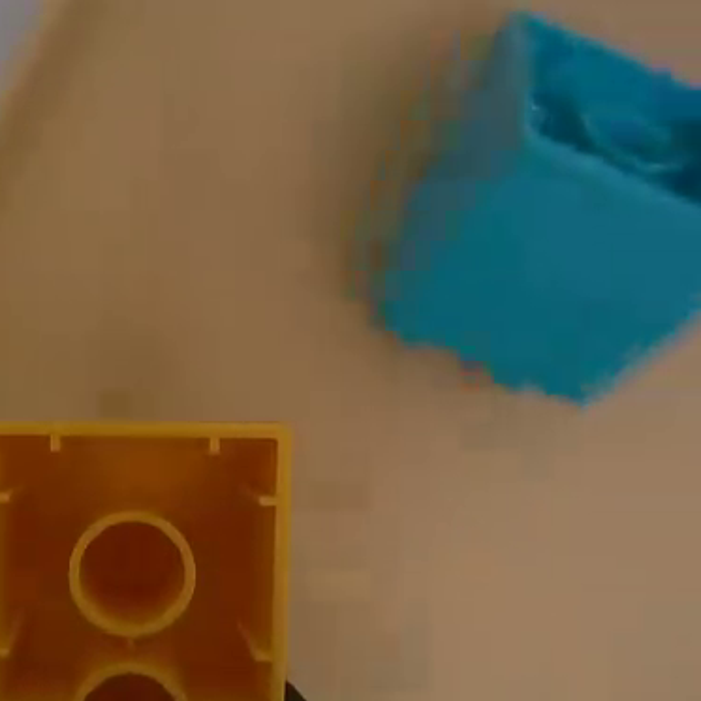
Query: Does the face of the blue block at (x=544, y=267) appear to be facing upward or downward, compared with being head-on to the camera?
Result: Downward
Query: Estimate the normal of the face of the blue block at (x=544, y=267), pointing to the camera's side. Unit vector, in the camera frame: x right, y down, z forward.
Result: [-0.11, 0.67, -0.74]
